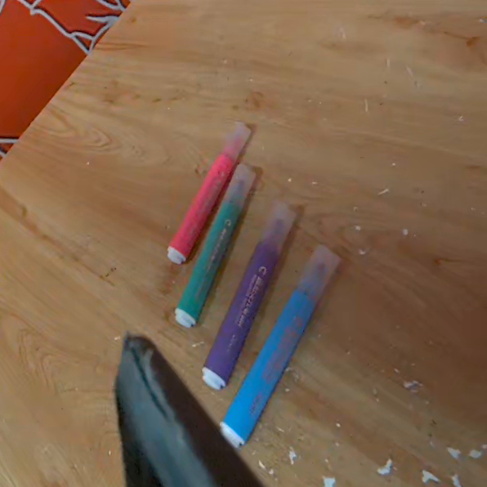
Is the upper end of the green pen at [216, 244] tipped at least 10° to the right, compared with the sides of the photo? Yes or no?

Yes

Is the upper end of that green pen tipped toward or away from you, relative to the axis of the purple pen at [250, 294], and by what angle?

Away by 2°

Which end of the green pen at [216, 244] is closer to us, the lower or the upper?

Lower

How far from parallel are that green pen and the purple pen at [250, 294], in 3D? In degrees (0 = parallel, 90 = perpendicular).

3°

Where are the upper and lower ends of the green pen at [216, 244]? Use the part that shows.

[249, 166] and [183, 325]

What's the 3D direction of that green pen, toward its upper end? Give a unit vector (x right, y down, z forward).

[0.37, -0.82, 0.43]

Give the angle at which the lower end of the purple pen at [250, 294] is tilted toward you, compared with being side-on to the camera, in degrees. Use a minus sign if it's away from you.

21

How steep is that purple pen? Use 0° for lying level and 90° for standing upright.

0°

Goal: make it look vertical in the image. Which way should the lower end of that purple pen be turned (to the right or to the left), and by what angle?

Turn it right by 23°

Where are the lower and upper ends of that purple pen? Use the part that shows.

[210, 386] and [288, 205]

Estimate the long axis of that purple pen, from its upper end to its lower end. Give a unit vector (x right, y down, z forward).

[-0.42, 0.82, -0.40]

